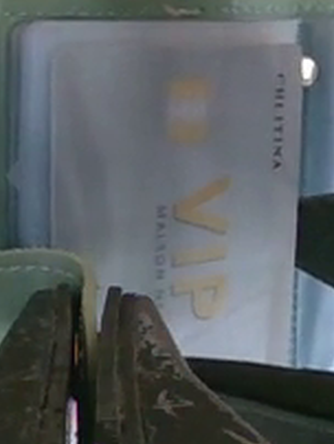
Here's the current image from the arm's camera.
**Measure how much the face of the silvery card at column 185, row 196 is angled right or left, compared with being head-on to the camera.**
37 degrees right

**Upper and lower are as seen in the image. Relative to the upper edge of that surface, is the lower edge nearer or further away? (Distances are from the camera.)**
further away

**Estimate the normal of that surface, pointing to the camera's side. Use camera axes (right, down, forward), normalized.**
[0.57, 0.20, -0.79]

